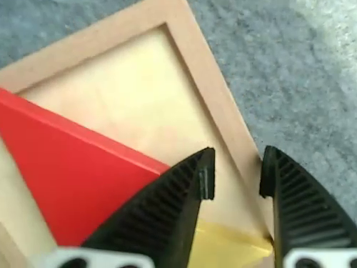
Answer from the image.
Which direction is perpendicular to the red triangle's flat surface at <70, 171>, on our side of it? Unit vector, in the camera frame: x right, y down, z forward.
[-0.16, 0.39, -0.91]
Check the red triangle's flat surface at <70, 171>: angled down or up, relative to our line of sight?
Down.
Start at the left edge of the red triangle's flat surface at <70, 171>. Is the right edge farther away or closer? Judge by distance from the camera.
Closer.
